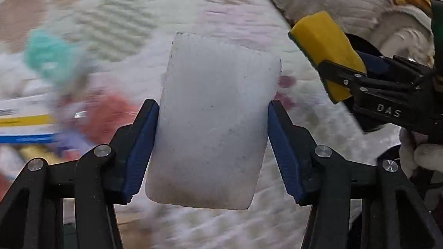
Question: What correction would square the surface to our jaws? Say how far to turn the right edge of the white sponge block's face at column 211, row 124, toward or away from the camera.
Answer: turn it 6° toward the camera

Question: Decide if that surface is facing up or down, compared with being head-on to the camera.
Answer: down

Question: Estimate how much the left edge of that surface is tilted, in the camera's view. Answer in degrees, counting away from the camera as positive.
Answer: -7

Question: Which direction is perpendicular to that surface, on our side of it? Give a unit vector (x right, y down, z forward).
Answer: x=0.15, y=0.20, z=-0.97

